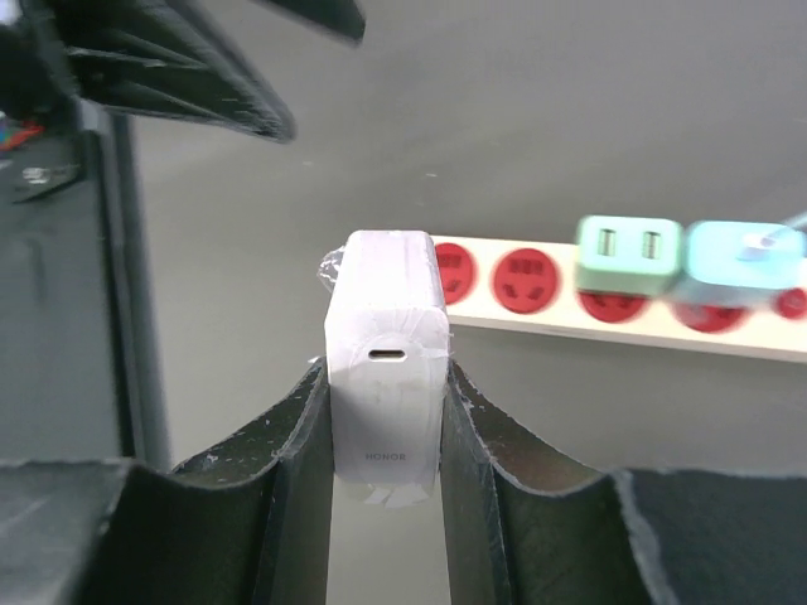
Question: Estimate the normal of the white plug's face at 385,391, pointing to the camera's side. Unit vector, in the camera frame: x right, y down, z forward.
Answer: [0.01, 0.39, -0.92]

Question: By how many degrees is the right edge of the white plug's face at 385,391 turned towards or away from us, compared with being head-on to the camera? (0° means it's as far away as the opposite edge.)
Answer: 2° towards

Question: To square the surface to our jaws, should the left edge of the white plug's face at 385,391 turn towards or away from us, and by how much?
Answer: 0°

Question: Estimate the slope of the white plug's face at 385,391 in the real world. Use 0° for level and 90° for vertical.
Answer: 39°

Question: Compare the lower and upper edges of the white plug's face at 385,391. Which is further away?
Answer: Lower

